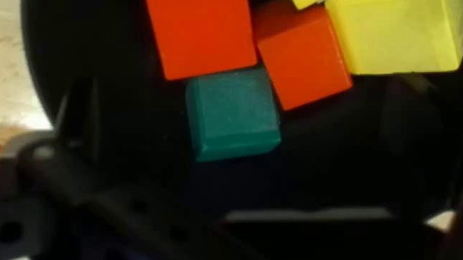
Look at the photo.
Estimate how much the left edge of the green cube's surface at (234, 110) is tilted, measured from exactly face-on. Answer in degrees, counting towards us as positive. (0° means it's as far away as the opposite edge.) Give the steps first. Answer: Normal (right, down, forward): x=0.06, y=-0.04, z=-1.00
Result: 4
